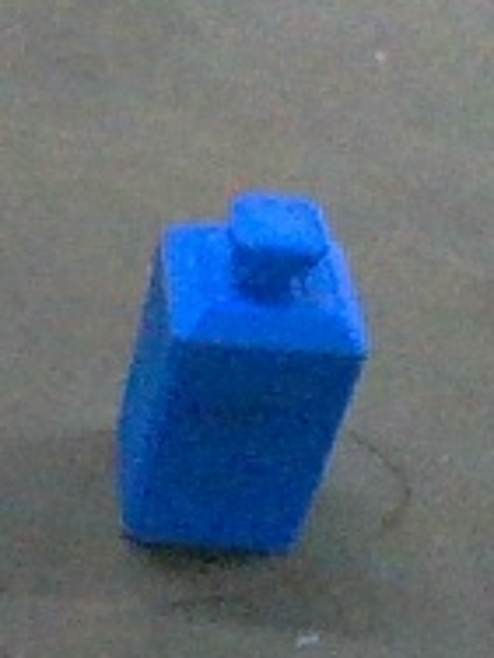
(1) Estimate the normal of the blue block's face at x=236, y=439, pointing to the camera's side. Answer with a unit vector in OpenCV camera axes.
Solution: x=0.13, y=0.62, z=-0.78
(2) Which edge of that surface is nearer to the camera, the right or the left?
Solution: The left edge
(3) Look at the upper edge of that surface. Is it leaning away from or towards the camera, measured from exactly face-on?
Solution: Towards the camera
